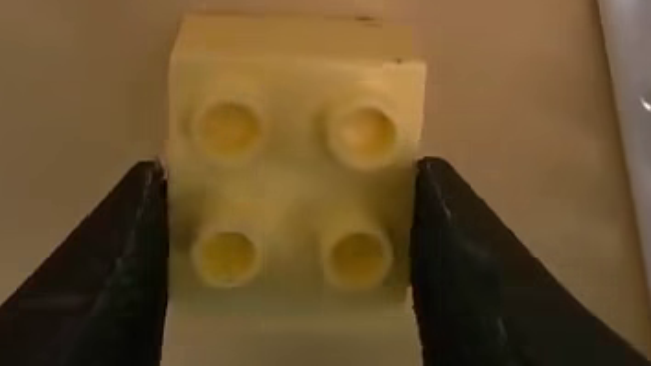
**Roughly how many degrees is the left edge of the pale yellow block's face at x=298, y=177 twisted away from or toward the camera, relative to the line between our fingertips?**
Toward the camera by 1 deg

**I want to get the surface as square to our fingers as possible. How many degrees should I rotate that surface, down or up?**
Turn it down by 20 deg

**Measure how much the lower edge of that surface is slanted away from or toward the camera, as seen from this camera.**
Away from the camera by 24 deg

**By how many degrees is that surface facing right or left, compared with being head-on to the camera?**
Right by 2 deg

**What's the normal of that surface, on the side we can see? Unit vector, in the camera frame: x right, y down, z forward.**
[0.07, 0.42, -0.91]

